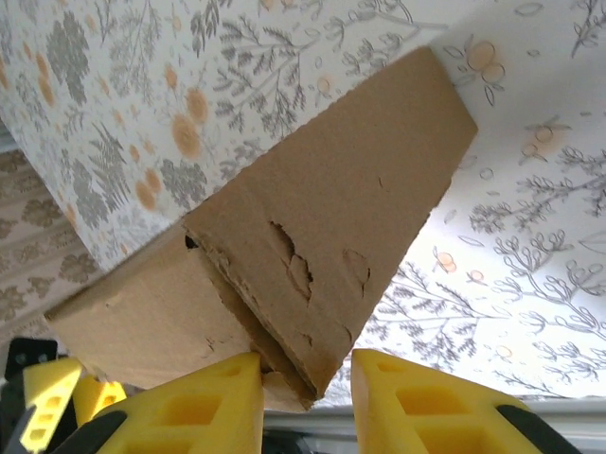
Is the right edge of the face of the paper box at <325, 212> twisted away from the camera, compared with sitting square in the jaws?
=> yes
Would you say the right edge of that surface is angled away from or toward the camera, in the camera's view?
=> away from the camera
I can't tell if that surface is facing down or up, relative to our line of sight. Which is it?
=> up
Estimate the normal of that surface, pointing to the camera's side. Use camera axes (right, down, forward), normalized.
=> (0.59, -0.29, -0.75)
